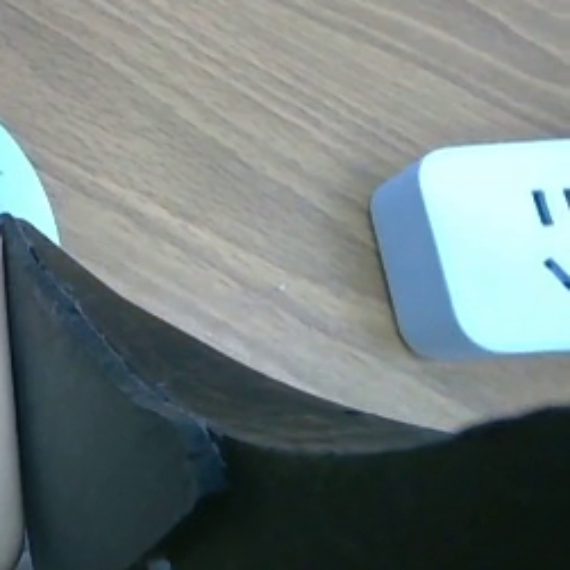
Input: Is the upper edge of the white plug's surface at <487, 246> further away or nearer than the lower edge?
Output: further away
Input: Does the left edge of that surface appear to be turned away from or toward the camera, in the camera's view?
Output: toward
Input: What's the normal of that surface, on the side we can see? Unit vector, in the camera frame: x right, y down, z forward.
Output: x=0.32, y=-0.19, z=-0.93
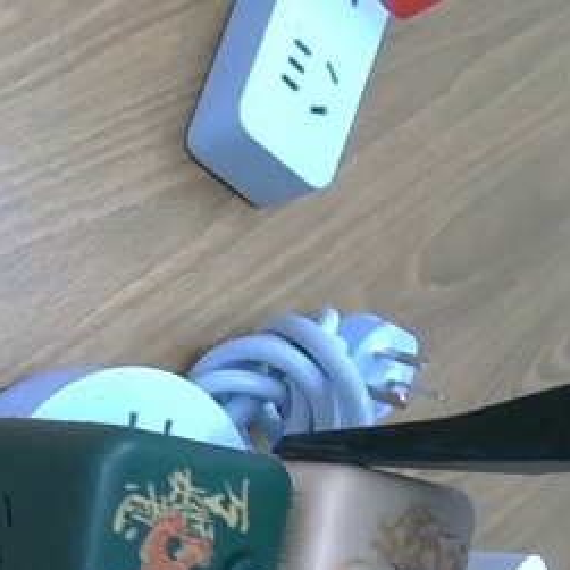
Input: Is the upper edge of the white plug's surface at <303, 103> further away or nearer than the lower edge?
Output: further away
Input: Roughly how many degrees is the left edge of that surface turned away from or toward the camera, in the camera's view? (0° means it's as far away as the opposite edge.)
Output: 48° toward
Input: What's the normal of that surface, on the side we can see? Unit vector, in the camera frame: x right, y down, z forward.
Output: x=0.72, y=-0.16, z=-0.68
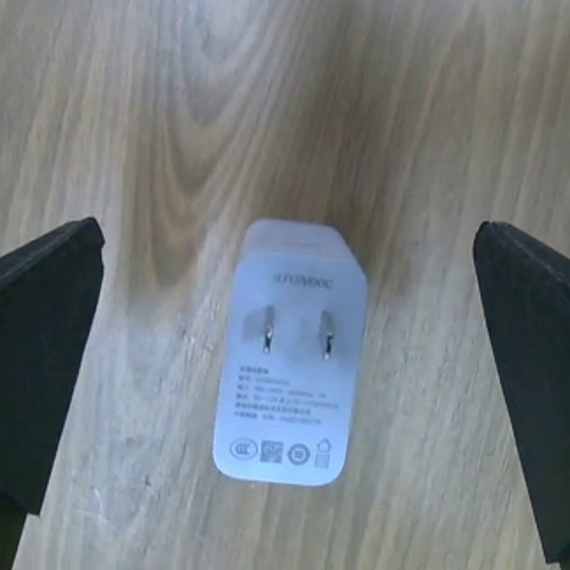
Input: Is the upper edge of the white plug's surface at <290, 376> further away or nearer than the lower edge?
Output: nearer
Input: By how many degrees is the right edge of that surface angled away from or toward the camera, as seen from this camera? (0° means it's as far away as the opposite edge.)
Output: 1° away
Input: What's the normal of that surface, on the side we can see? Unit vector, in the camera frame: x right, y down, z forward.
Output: x=0.01, y=0.24, z=-0.97
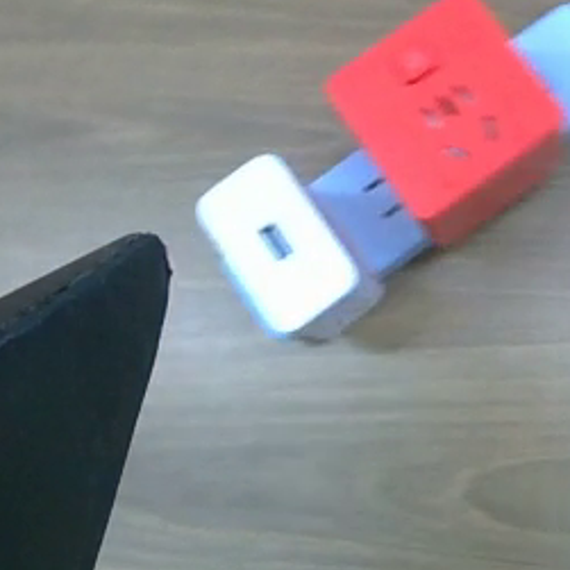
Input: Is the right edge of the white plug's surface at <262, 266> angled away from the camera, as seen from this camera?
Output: no
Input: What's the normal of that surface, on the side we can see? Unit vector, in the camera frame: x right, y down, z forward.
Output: x=-0.24, y=-0.08, z=-0.97
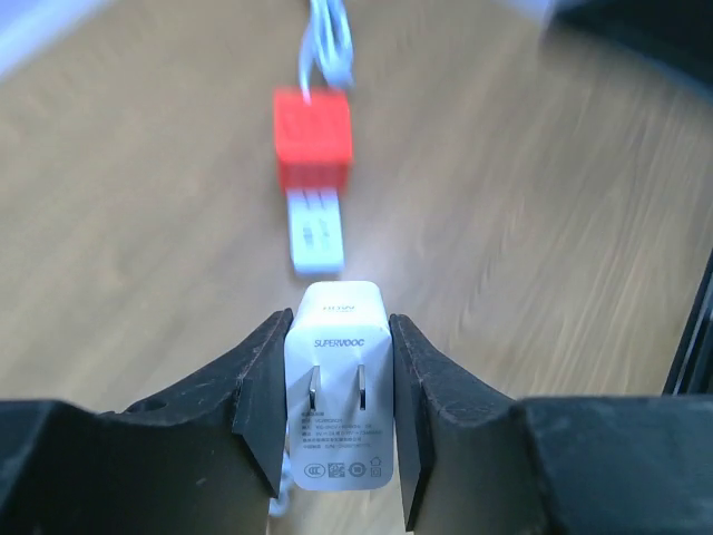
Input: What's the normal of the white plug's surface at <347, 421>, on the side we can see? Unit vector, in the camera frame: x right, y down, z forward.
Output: x=0.03, y=0.20, z=-0.98
